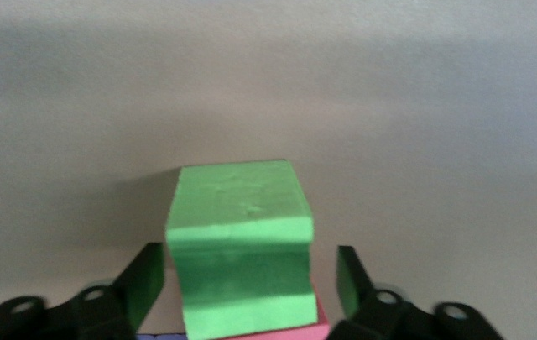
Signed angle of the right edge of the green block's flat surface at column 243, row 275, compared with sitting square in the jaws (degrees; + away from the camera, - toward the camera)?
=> 7
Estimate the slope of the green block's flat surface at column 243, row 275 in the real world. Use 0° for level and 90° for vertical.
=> 1 degree
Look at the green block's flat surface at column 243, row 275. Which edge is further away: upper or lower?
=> Lower
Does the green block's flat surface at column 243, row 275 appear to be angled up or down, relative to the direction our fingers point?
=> Down
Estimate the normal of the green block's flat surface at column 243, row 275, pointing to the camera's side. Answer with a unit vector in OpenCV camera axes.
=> x=0.12, y=0.39, z=-0.91
